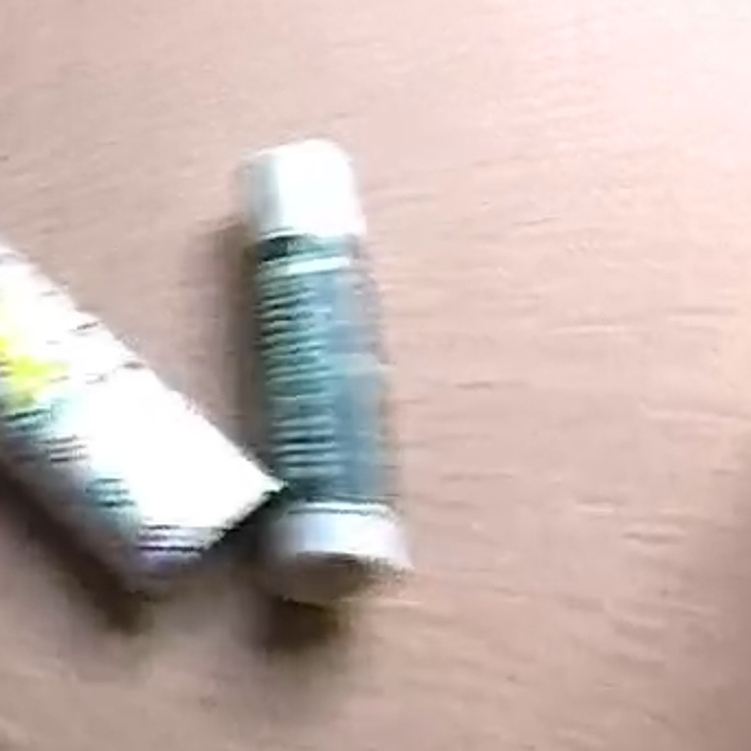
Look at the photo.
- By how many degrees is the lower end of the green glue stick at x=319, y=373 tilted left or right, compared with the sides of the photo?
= Right by 7°
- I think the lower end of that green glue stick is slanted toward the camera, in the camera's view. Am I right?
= Yep
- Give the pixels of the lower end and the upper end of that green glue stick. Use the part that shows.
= x=340, y=606 and x=286, y=143
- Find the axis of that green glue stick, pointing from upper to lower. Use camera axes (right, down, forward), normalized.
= x=0.10, y=0.81, z=-0.57
